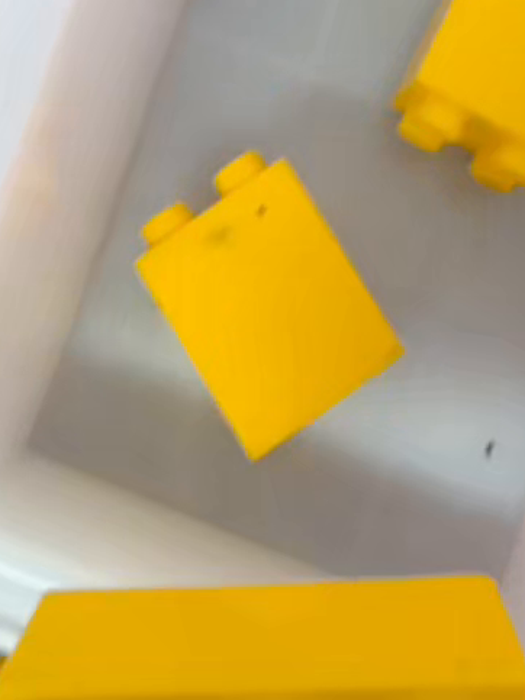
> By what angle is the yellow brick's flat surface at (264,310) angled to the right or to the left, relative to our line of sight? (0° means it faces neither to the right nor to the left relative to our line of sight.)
0 degrees
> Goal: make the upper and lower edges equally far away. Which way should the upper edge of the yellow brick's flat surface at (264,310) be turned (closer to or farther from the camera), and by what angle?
Turn it farther from the camera by 1 degree
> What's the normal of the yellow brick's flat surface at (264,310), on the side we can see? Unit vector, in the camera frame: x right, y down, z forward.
x=0.00, y=0.05, z=-1.00
